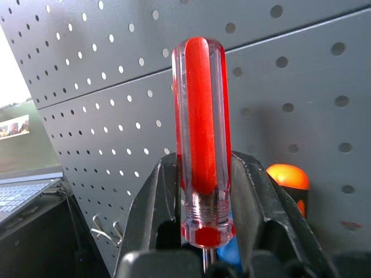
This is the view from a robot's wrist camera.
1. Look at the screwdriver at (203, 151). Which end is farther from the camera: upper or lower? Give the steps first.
Ends: upper (194, 37); lower (212, 271)
Axis, lower to upper (right, down, forward): (-0.08, -0.99, -0.07)
Result: lower
